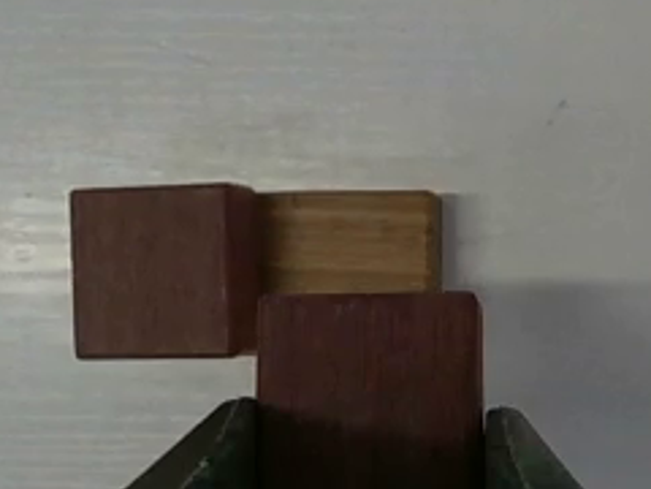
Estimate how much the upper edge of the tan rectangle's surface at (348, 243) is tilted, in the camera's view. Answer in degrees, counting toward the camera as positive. -2
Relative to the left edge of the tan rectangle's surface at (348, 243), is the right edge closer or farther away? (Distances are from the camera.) closer
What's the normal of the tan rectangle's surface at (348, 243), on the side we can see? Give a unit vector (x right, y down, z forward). (-0.22, -0.03, -0.98)
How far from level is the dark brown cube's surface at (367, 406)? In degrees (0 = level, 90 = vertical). 7°
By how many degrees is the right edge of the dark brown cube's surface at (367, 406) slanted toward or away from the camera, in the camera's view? toward by 6°
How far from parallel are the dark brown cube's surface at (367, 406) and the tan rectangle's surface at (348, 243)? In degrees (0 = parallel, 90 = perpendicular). 5°
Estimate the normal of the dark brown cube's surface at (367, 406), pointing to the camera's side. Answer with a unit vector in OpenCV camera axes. (-0.14, -0.06, -0.99)
